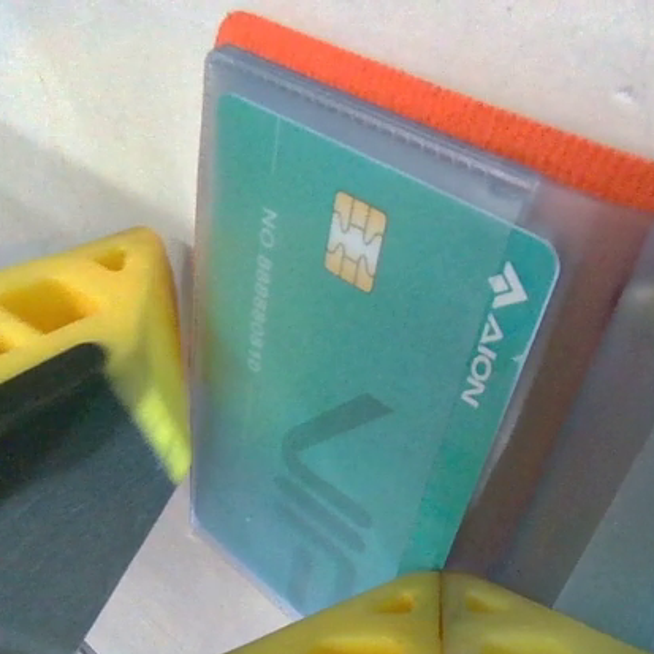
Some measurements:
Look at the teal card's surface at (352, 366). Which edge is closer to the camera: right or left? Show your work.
Normal (right, down, forward): (-0.67, 0.28, -0.69)
Result: The right edge
